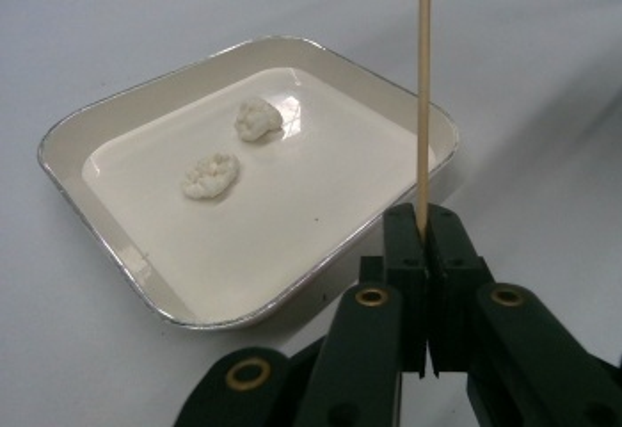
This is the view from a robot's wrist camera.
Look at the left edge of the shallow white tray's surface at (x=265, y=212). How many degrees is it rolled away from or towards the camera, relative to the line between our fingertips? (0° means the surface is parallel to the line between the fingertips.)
2° towards the camera.
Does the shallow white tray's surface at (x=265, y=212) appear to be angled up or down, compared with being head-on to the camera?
Up.
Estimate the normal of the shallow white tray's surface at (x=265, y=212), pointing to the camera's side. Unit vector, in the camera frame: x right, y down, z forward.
(-0.10, -0.63, -0.77)
